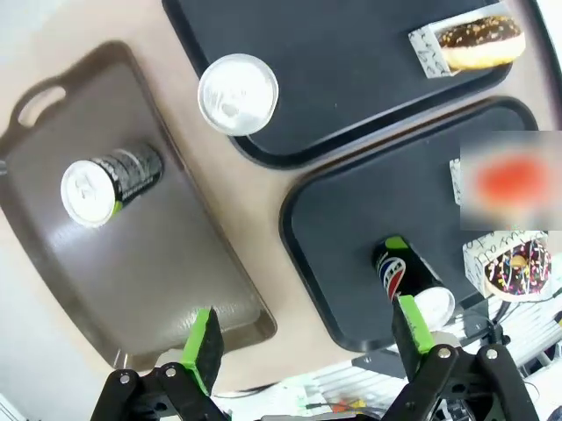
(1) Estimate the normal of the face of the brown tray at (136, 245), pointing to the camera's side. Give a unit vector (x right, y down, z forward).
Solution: (-0.01, 0.35, -0.94)
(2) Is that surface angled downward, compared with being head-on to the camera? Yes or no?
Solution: Yes.
